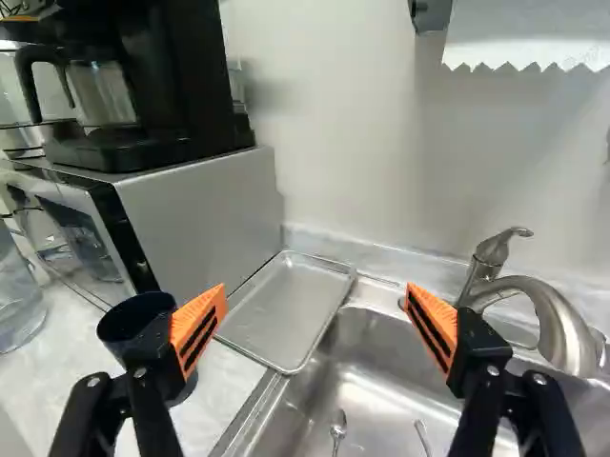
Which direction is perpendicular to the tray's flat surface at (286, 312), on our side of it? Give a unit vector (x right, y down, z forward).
[-0.04, -0.90, -0.44]
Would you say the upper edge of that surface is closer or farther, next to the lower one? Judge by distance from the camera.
Farther.
